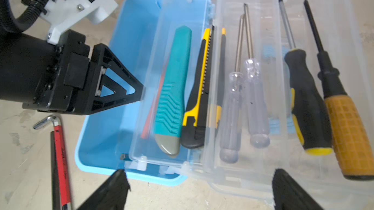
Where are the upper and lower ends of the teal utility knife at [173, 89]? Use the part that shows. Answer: [185, 26] and [161, 156]
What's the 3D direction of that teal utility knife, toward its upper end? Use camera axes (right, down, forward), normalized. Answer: x=0.14, y=-0.95, z=0.29
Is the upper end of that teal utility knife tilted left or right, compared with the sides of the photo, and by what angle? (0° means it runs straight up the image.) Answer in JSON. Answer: {"direction": "right", "degrees": 10}
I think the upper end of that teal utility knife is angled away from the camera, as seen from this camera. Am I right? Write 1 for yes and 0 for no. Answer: 1
